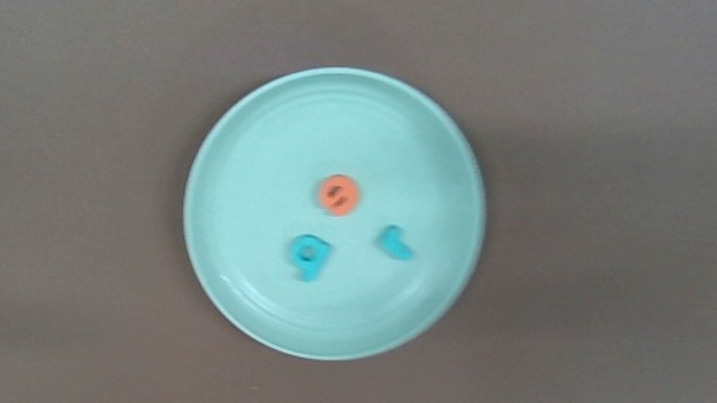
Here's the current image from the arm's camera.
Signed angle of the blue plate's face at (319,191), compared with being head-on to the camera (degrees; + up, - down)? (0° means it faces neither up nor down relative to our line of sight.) -14
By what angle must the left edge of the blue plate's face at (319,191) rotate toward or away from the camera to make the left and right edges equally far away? turn it away from the camera by 3 degrees
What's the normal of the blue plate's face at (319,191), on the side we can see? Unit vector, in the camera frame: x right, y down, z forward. (0.10, 0.25, -0.96)
